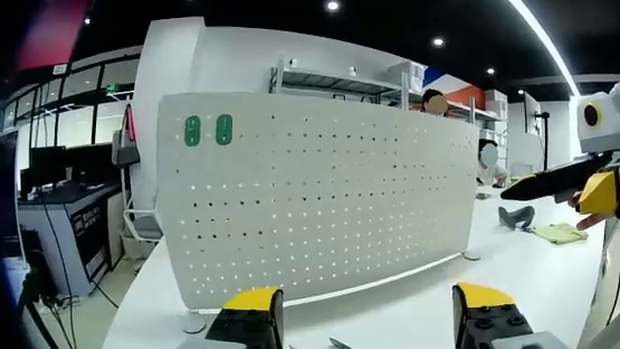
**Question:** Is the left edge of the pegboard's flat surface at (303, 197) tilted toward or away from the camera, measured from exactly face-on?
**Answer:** Toward the camera.

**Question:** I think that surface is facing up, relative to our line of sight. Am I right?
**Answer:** Nope.

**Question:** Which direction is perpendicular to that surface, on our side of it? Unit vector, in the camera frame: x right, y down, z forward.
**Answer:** (0.29, 0.11, -0.95)

